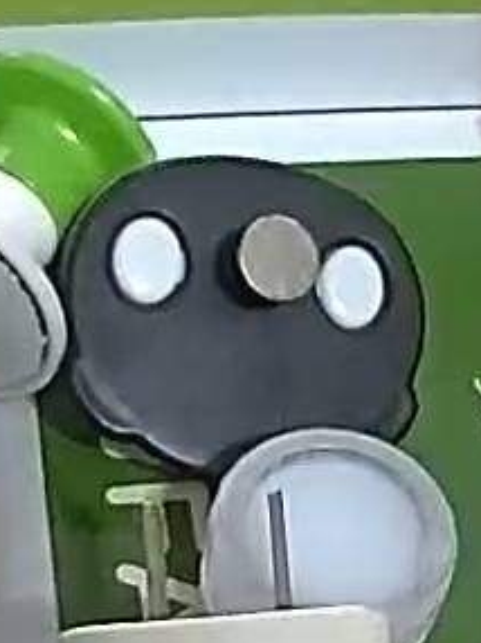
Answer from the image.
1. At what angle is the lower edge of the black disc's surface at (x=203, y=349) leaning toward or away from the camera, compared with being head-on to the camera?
toward the camera by 20°
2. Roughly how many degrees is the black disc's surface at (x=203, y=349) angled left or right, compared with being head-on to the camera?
right by 12°
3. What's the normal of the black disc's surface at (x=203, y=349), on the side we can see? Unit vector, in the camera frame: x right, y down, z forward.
[0.22, -0.36, -0.91]
